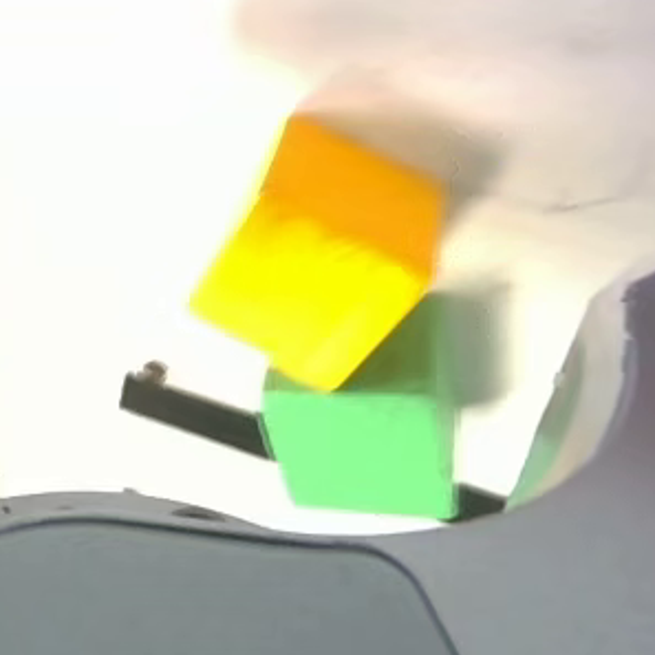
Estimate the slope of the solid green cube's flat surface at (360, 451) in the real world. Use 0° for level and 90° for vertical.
3°
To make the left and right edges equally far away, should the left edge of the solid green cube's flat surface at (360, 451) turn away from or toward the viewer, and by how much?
Turn it toward the viewer by 7°
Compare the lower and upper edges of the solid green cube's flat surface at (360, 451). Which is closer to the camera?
Upper
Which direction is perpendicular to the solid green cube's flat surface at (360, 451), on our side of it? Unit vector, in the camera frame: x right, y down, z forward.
x=-0.10, y=0.60, z=-0.80
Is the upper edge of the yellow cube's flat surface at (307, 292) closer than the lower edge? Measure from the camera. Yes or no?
Yes
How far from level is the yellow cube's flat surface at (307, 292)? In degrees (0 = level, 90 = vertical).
1°
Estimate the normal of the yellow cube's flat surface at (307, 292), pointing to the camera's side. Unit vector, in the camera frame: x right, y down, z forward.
x=-0.13, y=0.61, z=-0.78
